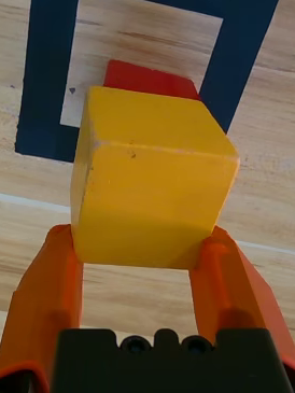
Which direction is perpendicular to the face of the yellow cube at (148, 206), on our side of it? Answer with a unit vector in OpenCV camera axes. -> x=0.10, y=0.58, z=-0.81
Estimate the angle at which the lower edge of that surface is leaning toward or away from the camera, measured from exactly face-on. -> 37° away
